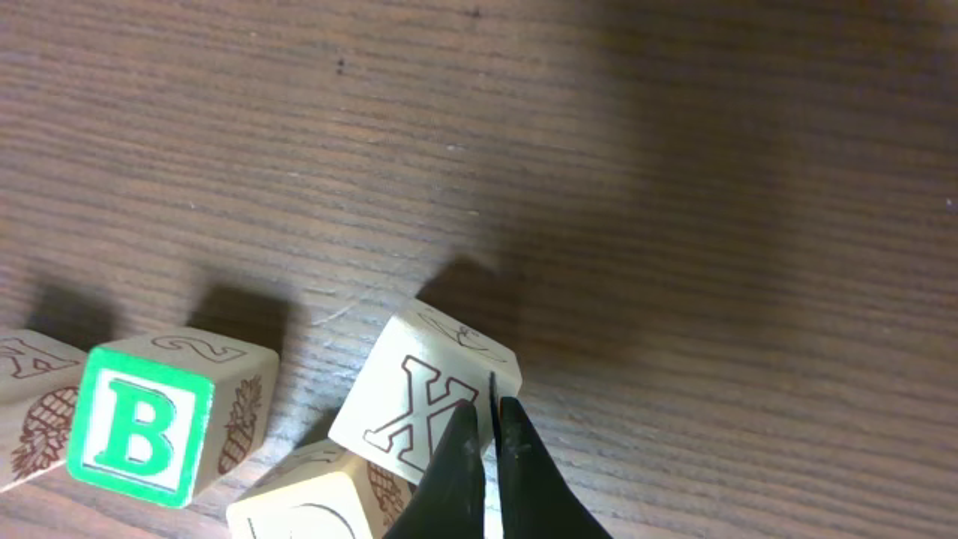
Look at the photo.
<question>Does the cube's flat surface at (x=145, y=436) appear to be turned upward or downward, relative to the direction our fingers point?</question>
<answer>Upward</answer>
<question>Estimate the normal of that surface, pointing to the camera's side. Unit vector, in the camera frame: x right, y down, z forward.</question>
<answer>(-0.05, 0.02, -1.00)</answer>
